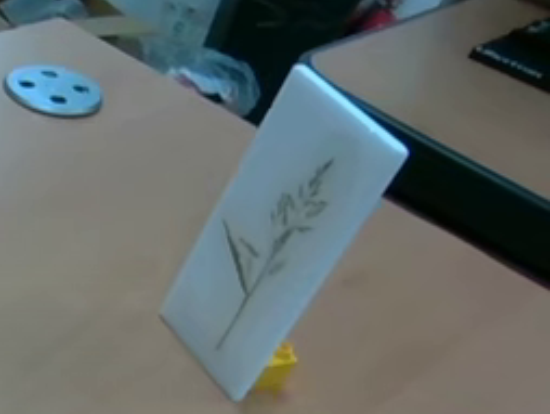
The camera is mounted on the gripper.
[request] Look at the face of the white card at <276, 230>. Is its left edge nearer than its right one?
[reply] No.
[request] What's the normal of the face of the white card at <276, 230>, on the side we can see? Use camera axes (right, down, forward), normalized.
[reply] (-0.69, -0.03, -0.73)
